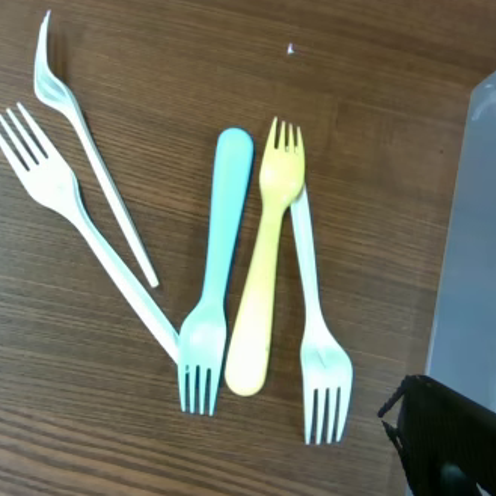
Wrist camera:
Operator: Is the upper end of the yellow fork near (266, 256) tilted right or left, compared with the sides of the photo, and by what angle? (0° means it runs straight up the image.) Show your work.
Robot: Ends: upper (290, 120); lower (240, 395)
Result: right by 10 deg
